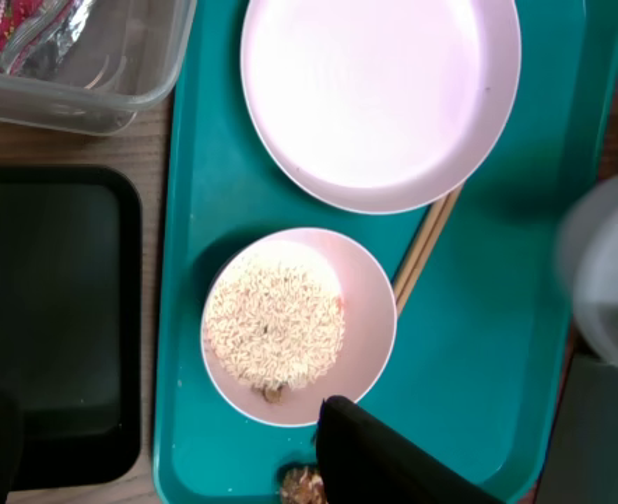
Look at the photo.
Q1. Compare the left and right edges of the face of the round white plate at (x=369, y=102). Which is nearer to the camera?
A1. the left edge

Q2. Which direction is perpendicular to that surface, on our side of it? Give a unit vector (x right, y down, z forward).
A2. [0.43, 0.11, -0.90]

